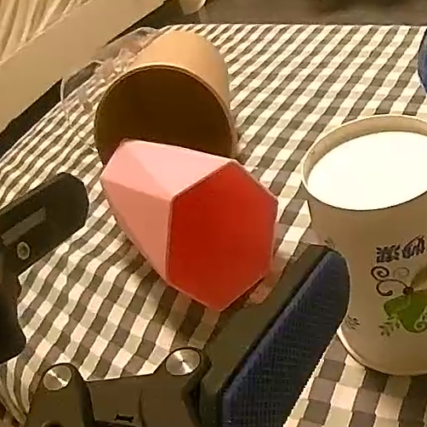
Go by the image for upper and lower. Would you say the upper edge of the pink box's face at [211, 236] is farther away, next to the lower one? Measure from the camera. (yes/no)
No.

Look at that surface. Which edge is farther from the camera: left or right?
The right edge.

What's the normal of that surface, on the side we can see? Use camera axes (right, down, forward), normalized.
[0.53, 0.28, -0.80]

